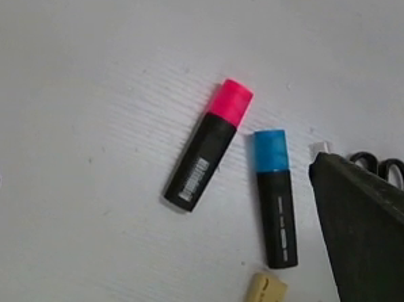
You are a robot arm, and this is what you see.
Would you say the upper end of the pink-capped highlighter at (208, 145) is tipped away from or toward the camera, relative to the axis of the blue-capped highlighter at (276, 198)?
away

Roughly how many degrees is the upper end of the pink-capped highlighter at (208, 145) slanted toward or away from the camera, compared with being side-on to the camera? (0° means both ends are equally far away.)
15° away

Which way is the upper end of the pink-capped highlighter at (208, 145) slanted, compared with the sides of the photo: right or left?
right

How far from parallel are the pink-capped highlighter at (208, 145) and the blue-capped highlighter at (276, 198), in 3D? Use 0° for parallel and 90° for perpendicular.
35°

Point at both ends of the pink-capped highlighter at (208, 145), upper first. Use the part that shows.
(240, 84) and (175, 205)

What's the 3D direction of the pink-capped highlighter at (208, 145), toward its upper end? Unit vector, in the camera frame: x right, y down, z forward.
[0.46, -0.85, 0.24]

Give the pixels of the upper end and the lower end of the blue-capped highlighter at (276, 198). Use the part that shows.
(268, 130) and (283, 268)

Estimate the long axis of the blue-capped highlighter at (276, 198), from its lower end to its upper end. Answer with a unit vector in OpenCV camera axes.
[-0.09, -0.99, 0.06]

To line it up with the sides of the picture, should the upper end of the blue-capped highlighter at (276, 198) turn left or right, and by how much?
turn it 6° right

